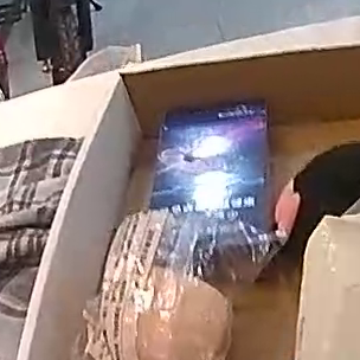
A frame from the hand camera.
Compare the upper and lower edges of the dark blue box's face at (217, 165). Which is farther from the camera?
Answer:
The upper edge.
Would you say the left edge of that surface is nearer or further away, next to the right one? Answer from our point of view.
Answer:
Further away.
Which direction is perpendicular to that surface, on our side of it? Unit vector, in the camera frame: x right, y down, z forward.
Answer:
[-0.22, -0.76, -0.62]
